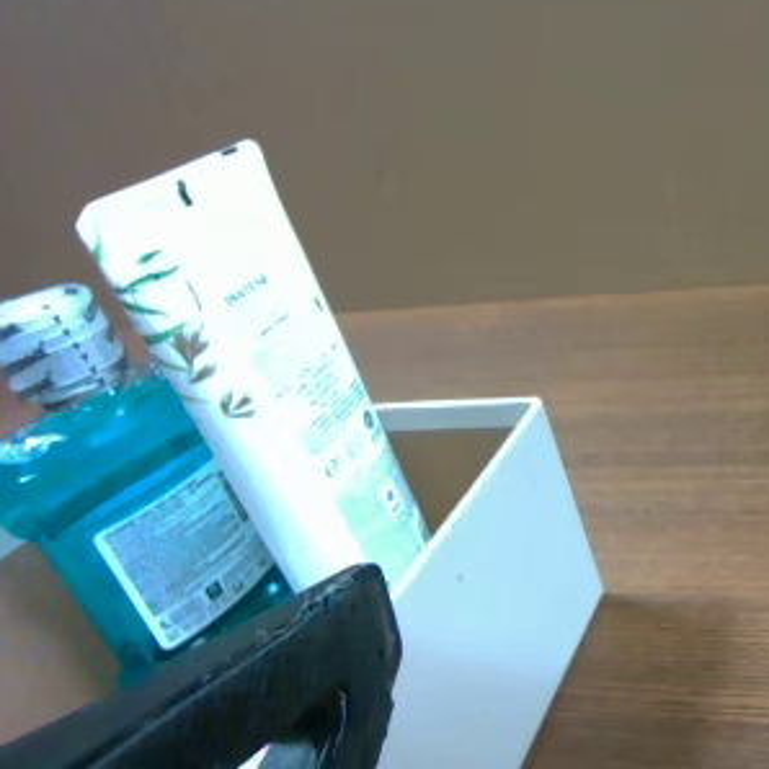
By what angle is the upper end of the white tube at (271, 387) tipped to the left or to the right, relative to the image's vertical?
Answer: Left by 29 deg.
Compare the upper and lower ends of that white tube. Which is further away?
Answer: Lower.
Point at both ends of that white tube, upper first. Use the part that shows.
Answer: (151, 167) and (381, 588)
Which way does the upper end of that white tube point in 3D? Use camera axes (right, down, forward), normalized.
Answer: (-0.40, -0.87, -0.28)
